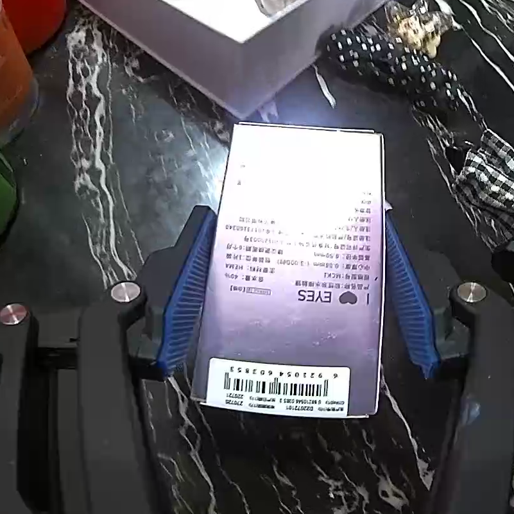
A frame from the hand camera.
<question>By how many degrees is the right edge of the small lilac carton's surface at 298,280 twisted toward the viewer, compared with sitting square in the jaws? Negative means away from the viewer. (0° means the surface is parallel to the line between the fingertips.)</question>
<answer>1</answer>
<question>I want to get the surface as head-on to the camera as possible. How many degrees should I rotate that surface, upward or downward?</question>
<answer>Turn it 9° down</answer>
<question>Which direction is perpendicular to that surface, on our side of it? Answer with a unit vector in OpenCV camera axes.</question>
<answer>x=-0.08, y=-0.22, z=-0.97</answer>
